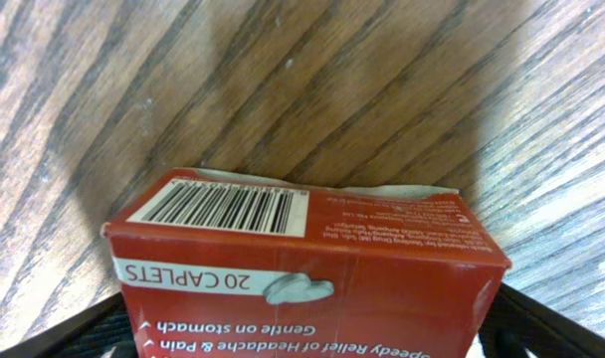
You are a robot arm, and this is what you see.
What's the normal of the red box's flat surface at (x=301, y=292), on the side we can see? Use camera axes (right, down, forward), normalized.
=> [-0.02, 0.41, -0.91]
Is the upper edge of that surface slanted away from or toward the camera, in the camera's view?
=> toward the camera
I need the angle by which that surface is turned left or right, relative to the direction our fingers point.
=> right by 1 degree
